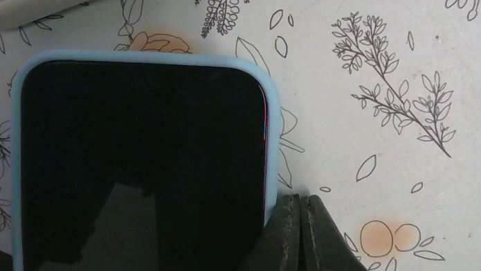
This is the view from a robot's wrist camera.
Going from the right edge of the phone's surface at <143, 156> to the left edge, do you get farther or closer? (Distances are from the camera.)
Farther.
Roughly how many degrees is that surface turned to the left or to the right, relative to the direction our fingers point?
0°.
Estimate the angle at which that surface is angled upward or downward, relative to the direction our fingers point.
18° upward.
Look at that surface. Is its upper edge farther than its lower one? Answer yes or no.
No.
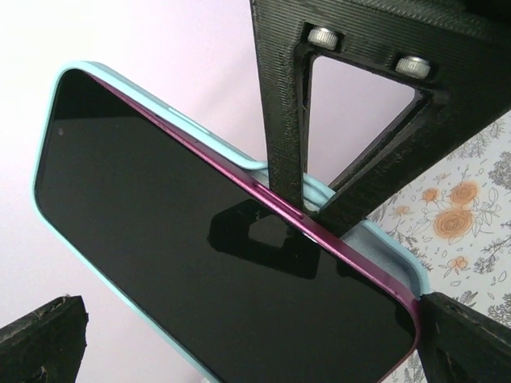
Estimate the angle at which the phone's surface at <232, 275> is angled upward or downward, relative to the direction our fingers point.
8° upward.
